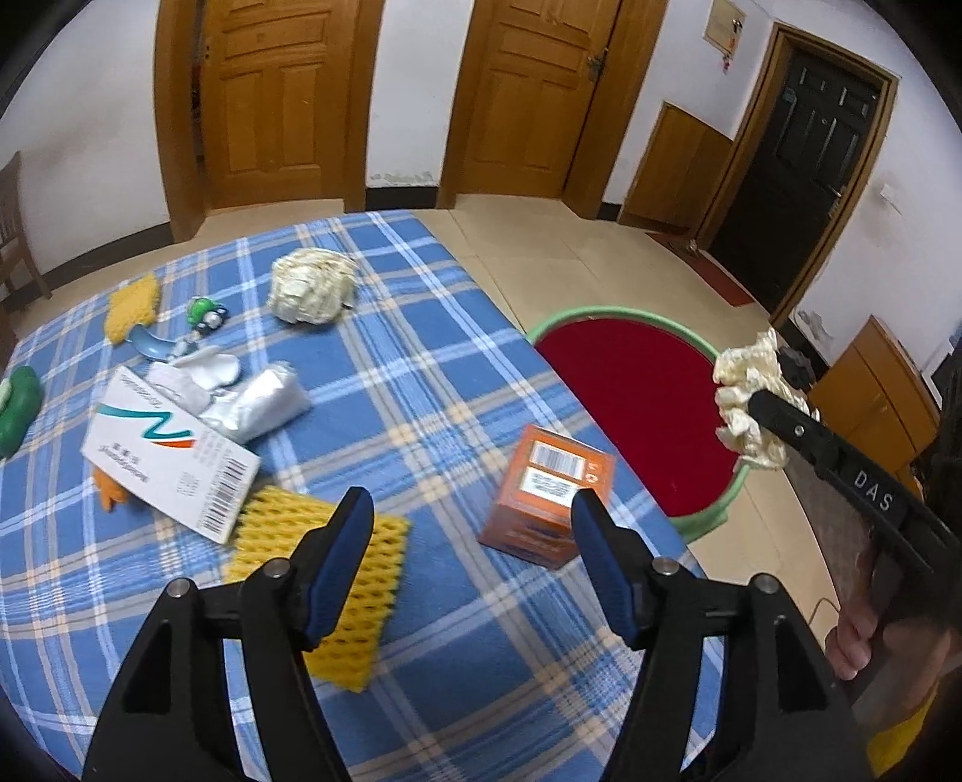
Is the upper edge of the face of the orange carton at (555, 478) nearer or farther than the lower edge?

Farther

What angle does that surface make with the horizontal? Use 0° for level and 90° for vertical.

1 degree

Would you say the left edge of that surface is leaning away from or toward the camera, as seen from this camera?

Toward

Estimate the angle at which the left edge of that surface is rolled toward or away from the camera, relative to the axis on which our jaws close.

Toward by 7 degrees

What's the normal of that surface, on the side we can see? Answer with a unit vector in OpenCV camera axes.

[0.15, -0.63, -0.76]

